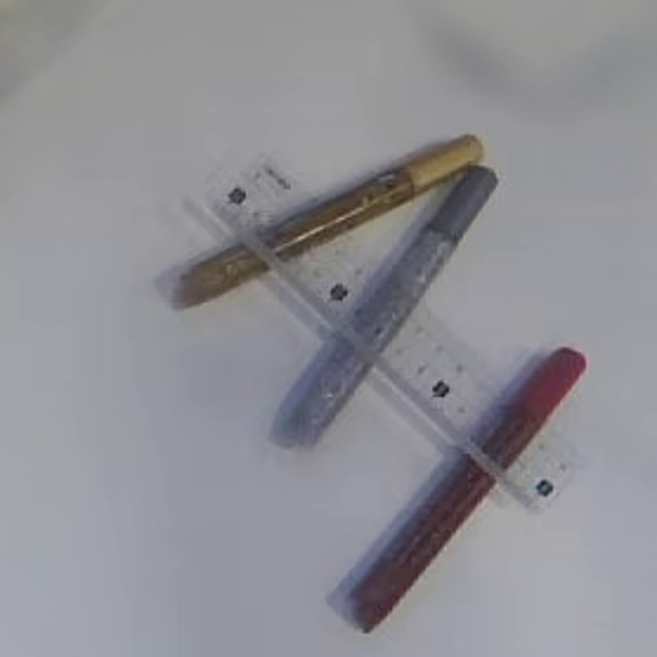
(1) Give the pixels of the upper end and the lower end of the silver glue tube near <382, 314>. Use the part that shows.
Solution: <489, 169> and <285, 446>
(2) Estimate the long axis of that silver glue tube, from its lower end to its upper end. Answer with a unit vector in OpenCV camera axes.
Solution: (0.51, -0.75, 0.43)
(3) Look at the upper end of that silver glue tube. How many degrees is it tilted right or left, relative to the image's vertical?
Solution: right by 36°
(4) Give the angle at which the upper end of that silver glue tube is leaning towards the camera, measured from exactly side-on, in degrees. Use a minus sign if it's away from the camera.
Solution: -28
